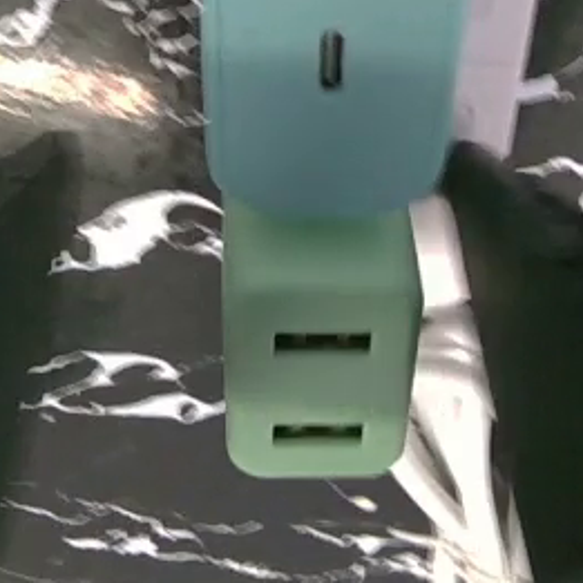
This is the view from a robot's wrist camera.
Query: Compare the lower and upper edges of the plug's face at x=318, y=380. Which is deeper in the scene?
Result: The lower edge.
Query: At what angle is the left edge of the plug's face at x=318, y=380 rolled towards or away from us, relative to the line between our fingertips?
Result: Away from us by 3 degrees.
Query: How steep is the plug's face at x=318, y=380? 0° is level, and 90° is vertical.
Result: 5 degrees.
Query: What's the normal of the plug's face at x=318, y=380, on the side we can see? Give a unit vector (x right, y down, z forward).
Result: [-0.04, 0.67, -0.74]
